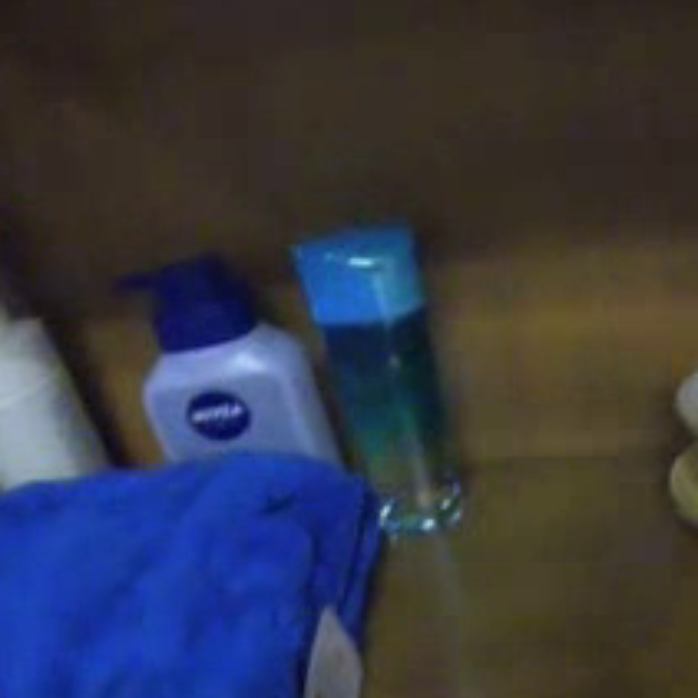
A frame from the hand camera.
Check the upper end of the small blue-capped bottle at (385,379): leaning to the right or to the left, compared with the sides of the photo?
left
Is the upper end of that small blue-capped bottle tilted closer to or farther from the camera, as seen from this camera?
closer
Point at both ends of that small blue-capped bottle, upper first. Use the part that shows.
(348,229) and (425,532)
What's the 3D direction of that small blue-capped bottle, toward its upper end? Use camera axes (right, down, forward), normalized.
(-0.22, -0.87, -0.44)
